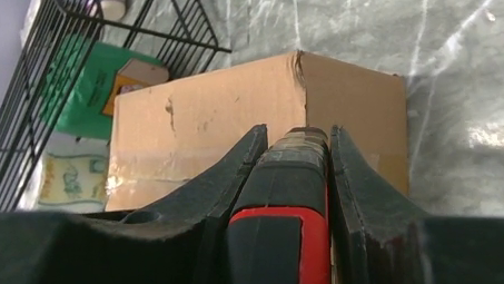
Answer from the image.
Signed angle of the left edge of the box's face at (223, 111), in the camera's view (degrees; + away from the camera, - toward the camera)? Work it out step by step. Normal (right, down, forward): x=-0.77, y=0.04, z=-0.64
Result: 54
